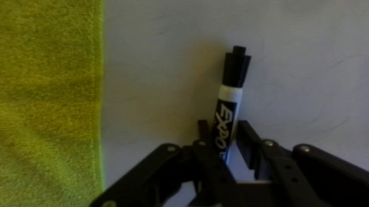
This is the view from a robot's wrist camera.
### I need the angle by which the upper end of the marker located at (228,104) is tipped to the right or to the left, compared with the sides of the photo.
right by 10°

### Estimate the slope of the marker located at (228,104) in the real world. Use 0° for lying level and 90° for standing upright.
1°

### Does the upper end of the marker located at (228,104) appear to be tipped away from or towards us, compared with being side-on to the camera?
towards

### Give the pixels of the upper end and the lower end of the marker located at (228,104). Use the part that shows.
(239,46) and (217,161)

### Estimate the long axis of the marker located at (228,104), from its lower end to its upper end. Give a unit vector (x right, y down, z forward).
x=0.12, y=-0.96, z=-0.26

